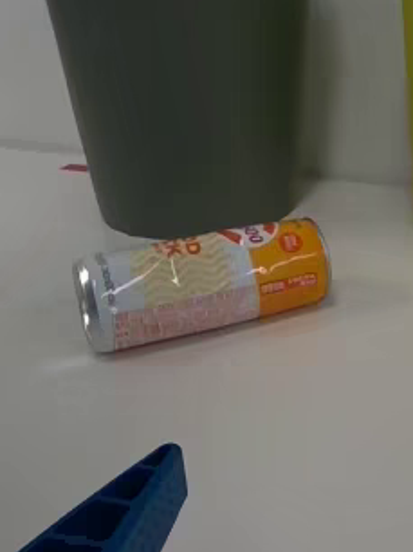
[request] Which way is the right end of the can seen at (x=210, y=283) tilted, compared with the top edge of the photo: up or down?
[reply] up
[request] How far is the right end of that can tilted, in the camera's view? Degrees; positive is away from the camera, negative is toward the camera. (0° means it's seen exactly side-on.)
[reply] 12
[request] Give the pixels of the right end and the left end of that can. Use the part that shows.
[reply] (x=328, y=256) and (x=80, y=311)
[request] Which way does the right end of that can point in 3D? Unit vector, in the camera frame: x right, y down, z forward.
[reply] [0.96, -0.21, 0.21]
